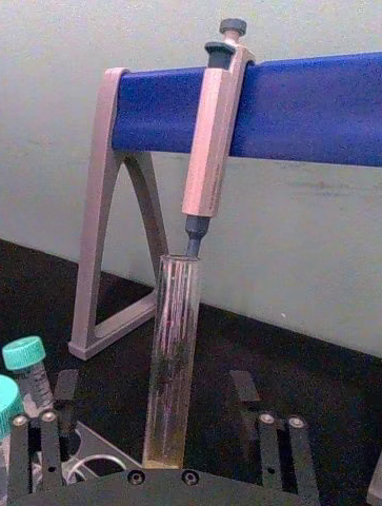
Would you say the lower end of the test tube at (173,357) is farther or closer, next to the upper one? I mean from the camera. farther
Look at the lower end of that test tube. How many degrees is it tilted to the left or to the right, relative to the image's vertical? to the left by 5°
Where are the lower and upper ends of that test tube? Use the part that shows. (162,469) and (182,256)
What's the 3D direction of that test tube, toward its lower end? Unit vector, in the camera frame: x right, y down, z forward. x=-0.09, y=0.99, z=0.14
